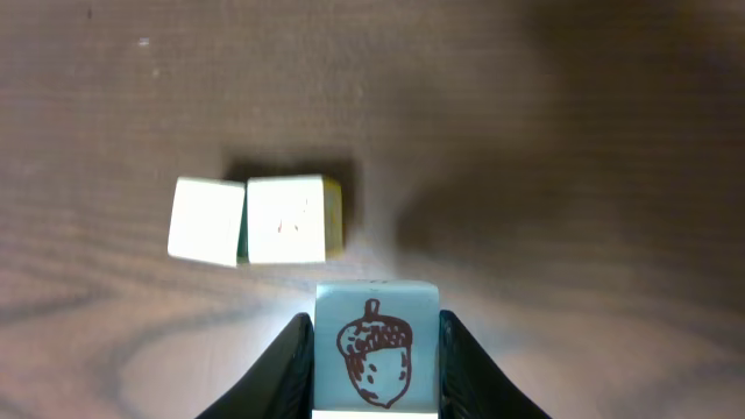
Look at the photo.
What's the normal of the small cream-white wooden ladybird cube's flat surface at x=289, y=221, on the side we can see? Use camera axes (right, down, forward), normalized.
x=-0.14, y=-0.04, z=-0.99
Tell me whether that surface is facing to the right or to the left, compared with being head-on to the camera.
left
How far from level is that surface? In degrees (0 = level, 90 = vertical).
1 degree
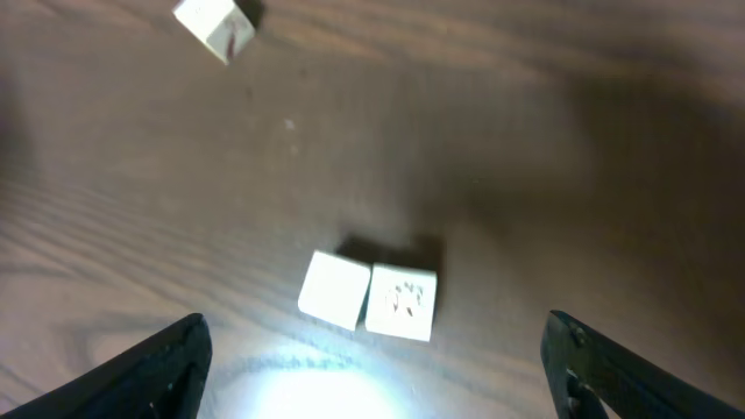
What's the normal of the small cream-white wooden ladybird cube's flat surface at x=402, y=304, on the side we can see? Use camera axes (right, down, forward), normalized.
x=-0.18, y=-0.19, z=-0.97
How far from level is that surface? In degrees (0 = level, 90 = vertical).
2 degrees
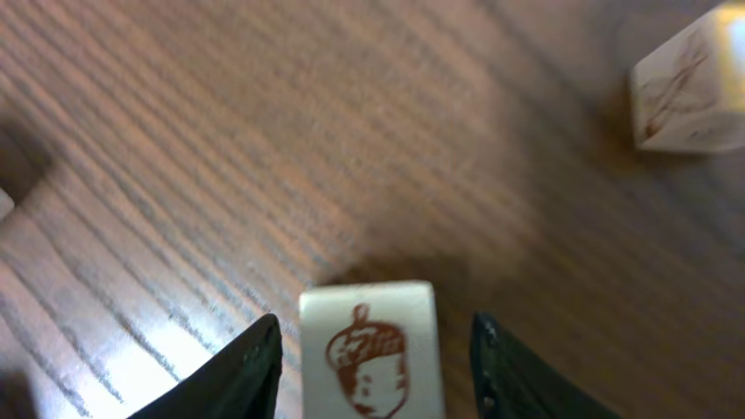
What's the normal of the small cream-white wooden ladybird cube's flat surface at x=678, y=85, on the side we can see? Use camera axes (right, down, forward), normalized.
x=-1.00, y=-0.03, z=-0.05
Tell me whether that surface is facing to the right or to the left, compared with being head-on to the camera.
left
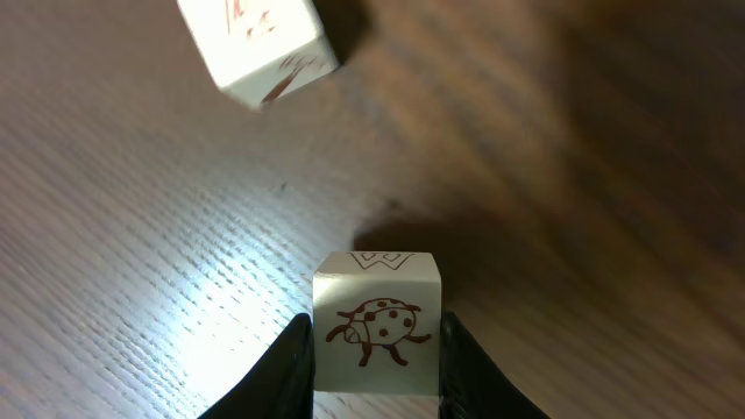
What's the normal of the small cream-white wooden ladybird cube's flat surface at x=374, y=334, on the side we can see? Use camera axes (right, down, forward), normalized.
x=-0.04, y=0.00, z=-1.00
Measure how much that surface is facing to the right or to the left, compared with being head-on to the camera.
left by 2 degrees
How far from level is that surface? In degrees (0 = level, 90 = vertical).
3 degrees
